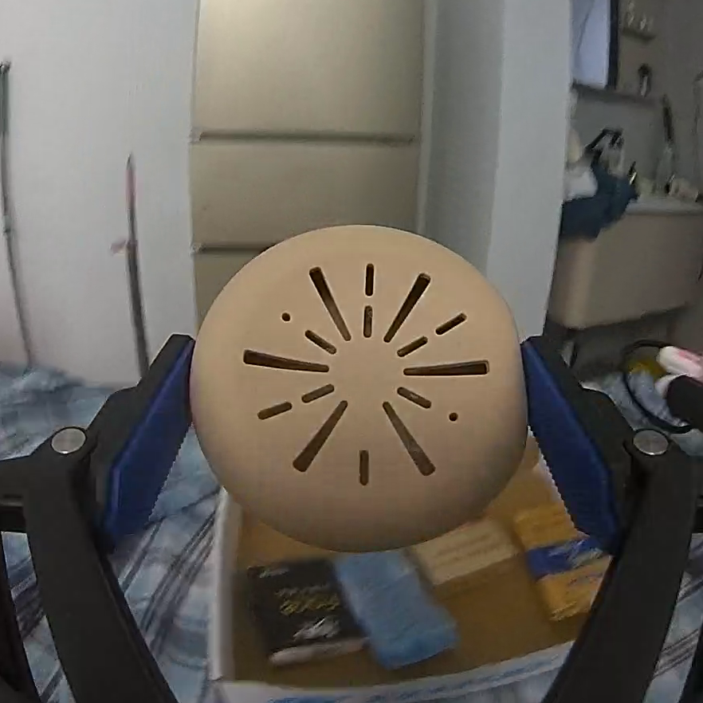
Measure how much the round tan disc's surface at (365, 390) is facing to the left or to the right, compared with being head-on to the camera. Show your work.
Normal (right, down, forward): (0.02, -0.29, -0.96)
Result: right by 3 degrees
